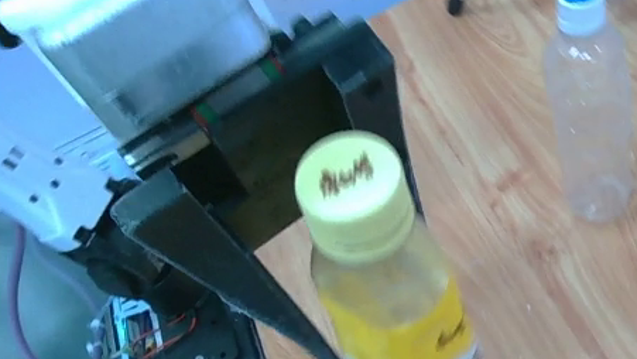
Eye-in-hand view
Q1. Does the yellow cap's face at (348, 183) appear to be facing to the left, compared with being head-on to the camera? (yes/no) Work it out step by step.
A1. Normal (right, down, forward): (-0.26, -0.57, -0.78)
Result: Yes.

